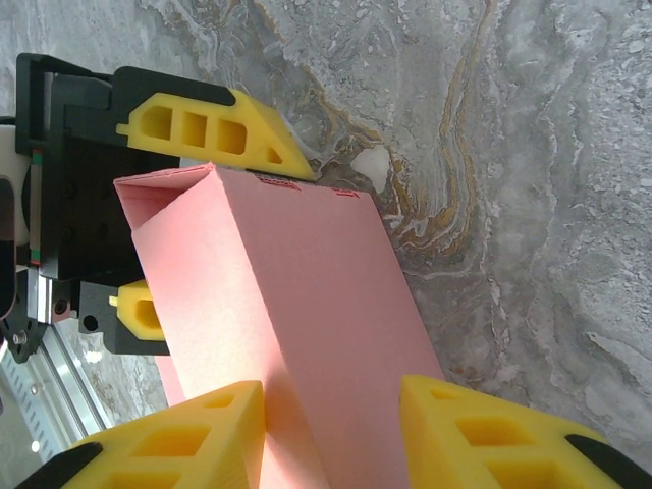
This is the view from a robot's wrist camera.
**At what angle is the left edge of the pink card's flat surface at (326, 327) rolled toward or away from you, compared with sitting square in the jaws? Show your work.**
Normal (right, down, forward): (0.78, -0.41, -0.47)
Line between the fingertips: (1.00, -0.02, -0.01)
Result: 53 deg toward

